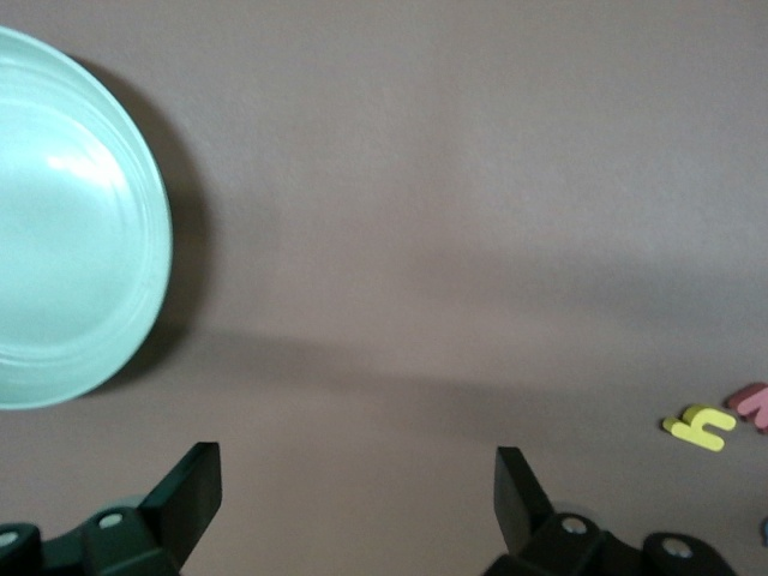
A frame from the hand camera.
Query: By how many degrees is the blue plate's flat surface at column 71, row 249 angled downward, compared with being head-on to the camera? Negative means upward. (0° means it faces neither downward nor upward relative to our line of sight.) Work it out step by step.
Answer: Normal (right, down, forward): [-0.06, 0.14, -0.99]
Result: 5
